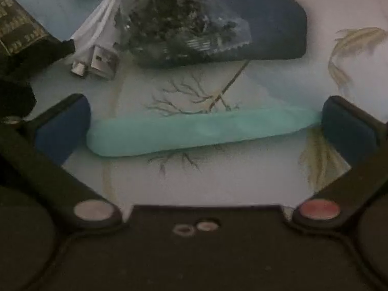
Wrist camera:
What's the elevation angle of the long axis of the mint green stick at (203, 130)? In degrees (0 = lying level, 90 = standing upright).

3°

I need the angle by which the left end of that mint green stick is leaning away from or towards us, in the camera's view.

Towards by 7°

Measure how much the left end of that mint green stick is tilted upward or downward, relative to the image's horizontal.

Down by 7°

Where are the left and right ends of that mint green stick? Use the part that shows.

(86, 139) and (320, 113)

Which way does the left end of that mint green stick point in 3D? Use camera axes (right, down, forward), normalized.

x=-0.99, y=0.12, z=-0.08

